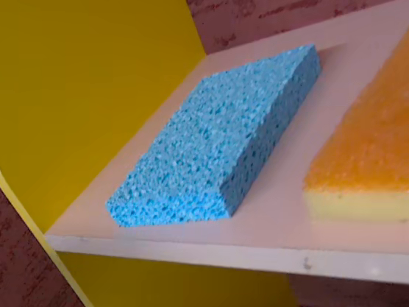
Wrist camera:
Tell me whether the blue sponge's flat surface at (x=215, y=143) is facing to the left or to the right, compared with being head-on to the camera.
left

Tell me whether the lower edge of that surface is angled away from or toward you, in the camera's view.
toward

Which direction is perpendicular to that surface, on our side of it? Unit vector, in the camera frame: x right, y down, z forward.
[-0.41, -0.82, -0.39]

